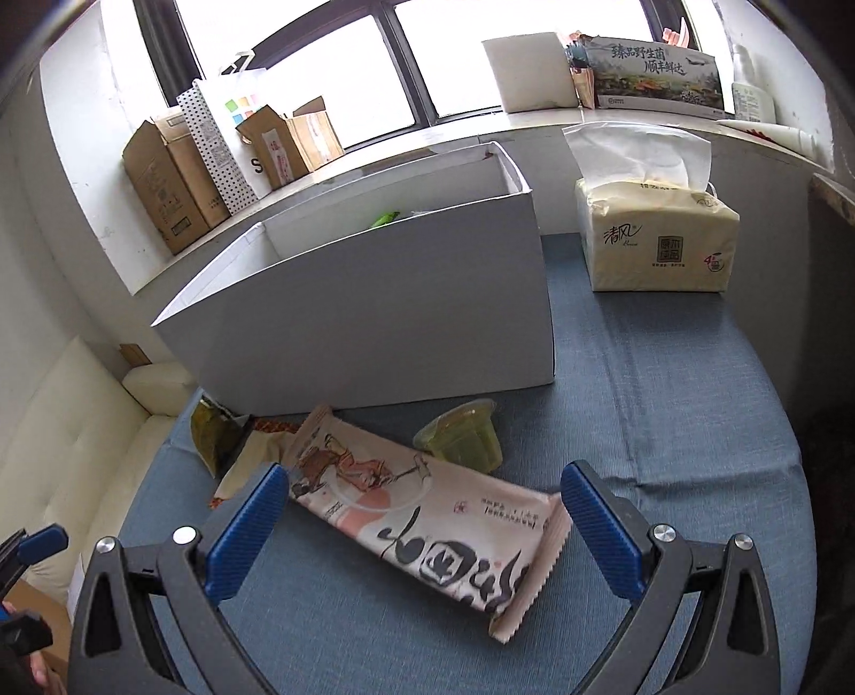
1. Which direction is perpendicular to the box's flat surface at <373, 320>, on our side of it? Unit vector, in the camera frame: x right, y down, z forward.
[-0.09, 0.66, -0.74]
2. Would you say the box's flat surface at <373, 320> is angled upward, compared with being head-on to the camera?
no
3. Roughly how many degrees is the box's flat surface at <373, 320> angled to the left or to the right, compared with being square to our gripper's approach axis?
7 degrees to the left
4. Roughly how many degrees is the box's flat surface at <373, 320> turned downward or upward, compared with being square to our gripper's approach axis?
31 degrees downward
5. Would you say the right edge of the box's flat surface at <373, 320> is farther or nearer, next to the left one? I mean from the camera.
nearer
